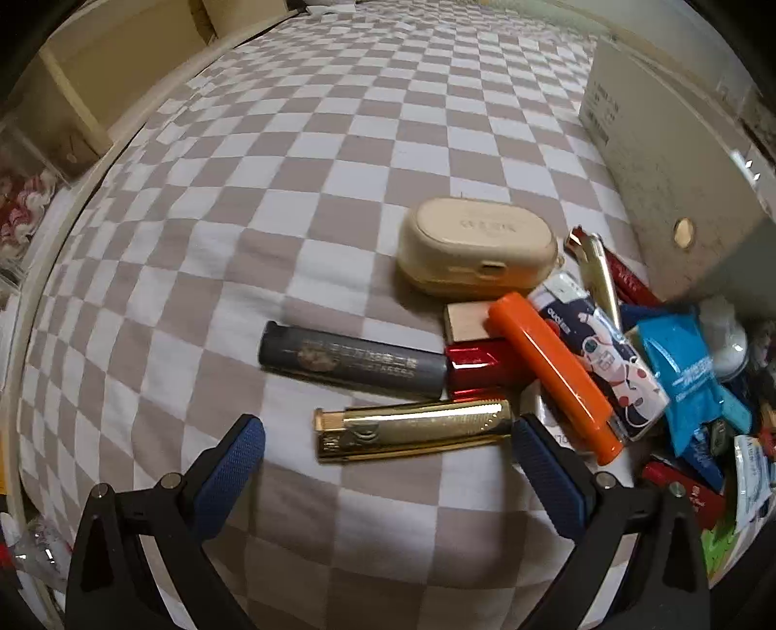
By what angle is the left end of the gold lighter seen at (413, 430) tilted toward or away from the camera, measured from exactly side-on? Toward the camera by 5 degrees
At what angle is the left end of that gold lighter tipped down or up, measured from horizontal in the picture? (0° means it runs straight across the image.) Down by 7 degrees
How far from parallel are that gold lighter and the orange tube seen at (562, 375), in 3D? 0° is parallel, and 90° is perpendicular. 67 degrees
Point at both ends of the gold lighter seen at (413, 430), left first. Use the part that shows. (314, 438) and (512, 415)
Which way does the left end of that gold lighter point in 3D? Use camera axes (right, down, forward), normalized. (-0.99, 0.10, -0.03)
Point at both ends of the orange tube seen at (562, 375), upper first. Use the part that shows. (499, 297) and (615, 457)
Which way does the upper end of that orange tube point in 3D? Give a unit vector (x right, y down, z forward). (-0.48, -0.73, 0.49)
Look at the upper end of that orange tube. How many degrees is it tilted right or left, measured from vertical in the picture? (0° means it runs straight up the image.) Left by 36 degrees
